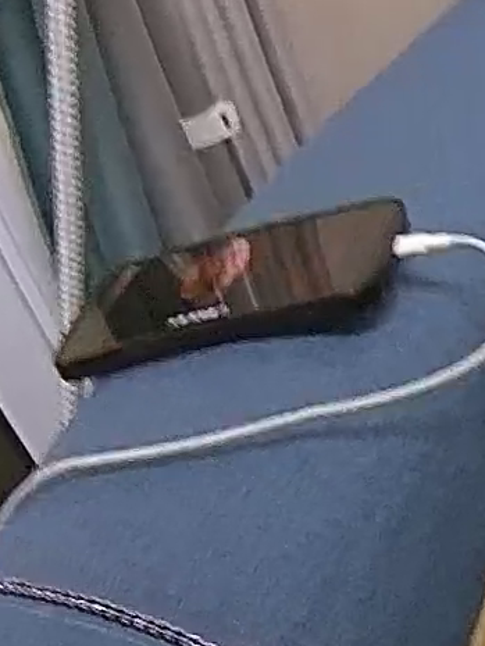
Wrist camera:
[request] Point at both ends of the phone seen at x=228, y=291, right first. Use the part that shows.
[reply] x=411, y=246 and x=50, y=345
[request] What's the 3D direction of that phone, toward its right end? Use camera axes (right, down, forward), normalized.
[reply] (0.90, -0.20, -0.40)
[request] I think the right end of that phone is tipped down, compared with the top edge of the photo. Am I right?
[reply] No
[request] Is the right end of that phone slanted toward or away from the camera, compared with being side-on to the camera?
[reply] Toward
